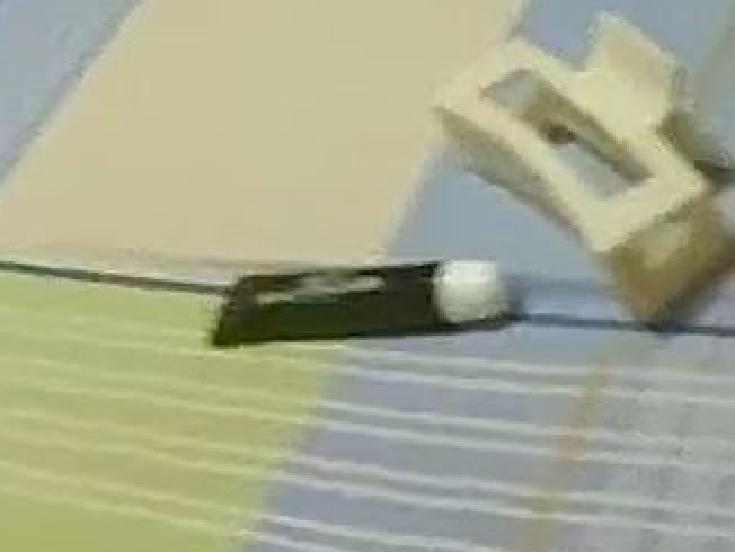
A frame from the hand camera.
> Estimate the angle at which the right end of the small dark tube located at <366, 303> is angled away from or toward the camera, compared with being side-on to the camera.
Toward by 27 deg.
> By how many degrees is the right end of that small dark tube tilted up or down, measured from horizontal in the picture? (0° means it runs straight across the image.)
Up by 4 deg.
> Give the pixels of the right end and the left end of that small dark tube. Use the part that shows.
<525, 292> and <208, 314>
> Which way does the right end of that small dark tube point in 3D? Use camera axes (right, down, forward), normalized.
x=0.89, y=-0.07, z=-0.45
